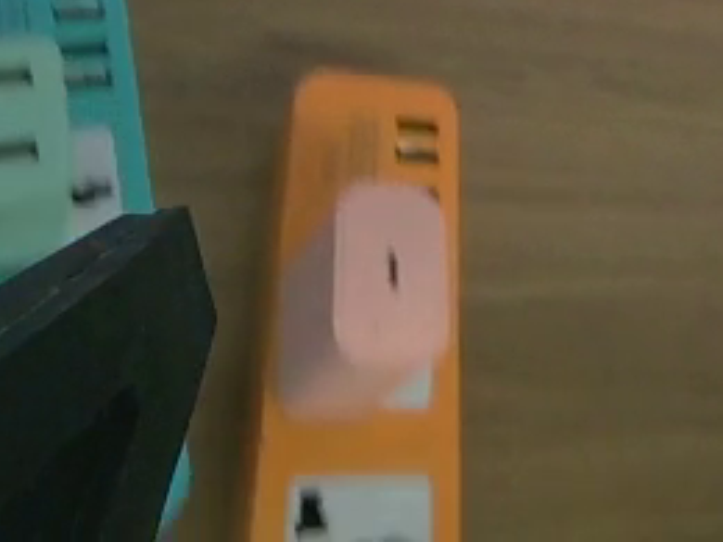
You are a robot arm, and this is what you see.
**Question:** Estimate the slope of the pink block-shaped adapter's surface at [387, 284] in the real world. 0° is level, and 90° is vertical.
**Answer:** 6 degrees

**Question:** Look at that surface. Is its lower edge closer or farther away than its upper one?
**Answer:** closer

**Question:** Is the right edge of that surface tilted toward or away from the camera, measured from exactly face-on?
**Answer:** away from the camera

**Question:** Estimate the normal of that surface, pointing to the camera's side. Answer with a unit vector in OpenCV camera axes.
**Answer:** [0.31, -0.30, -0.90]

